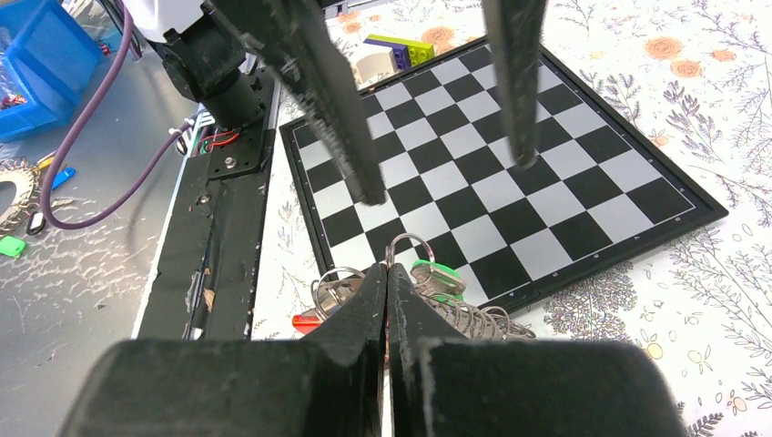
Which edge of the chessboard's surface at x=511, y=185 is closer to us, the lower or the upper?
Lower.

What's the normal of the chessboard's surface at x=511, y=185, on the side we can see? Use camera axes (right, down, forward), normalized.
(-0.24, -0.53, -0.82)

